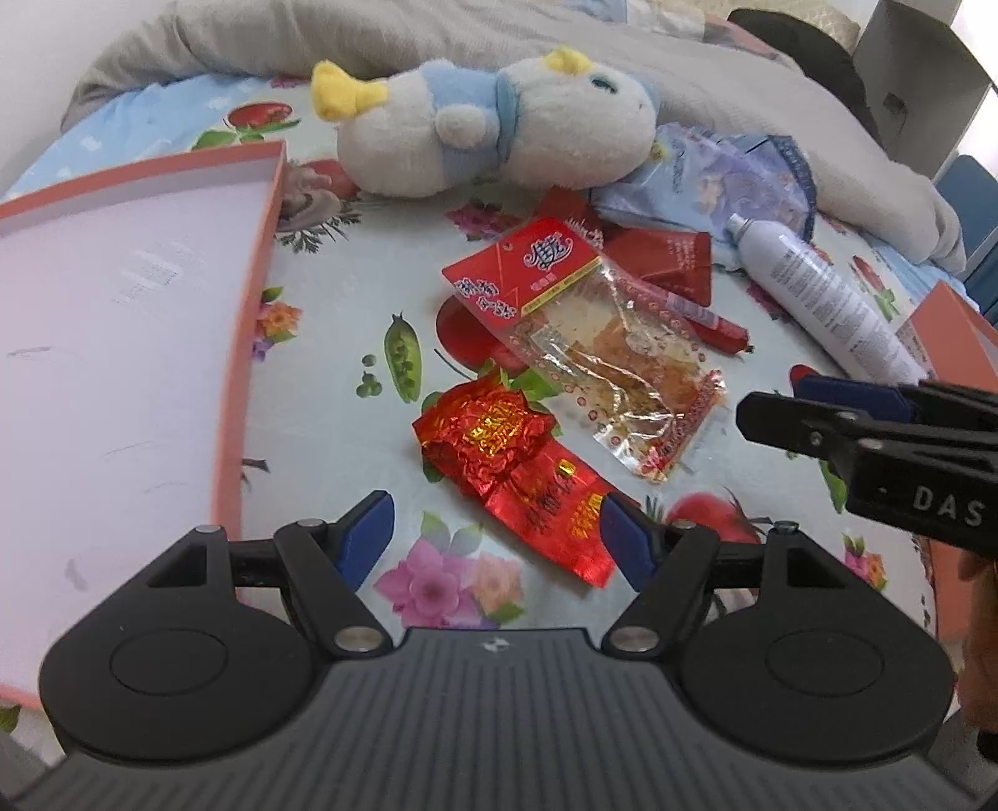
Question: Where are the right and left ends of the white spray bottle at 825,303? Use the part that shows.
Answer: 910,397 and 729,220

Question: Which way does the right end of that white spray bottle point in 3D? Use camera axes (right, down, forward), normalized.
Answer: x=0.67, y=0.68, z=-0.28

